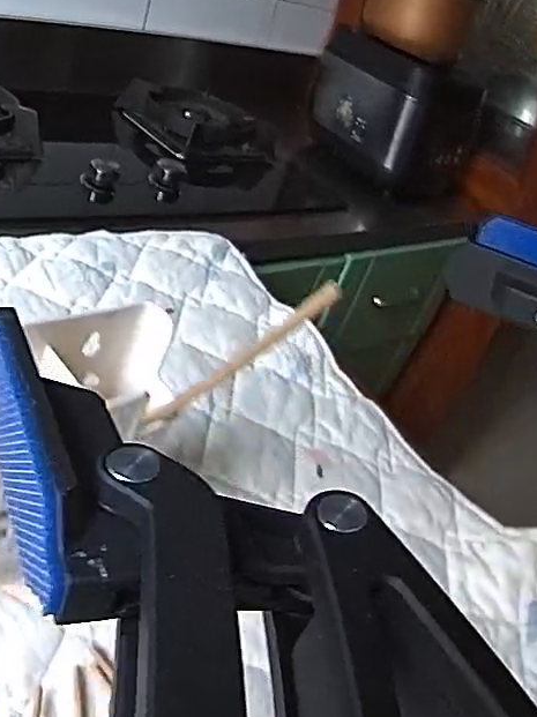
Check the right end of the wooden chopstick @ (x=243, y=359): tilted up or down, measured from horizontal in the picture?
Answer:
Up.
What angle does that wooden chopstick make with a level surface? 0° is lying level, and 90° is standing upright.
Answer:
63 deg.
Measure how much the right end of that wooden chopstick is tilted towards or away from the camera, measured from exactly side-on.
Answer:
37 deg towards.
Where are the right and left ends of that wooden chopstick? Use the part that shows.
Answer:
(x=339, y=286) and (x=143, y=426)
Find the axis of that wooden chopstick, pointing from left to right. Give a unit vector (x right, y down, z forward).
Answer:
x=0.69, y=-0.46, z=-0.56
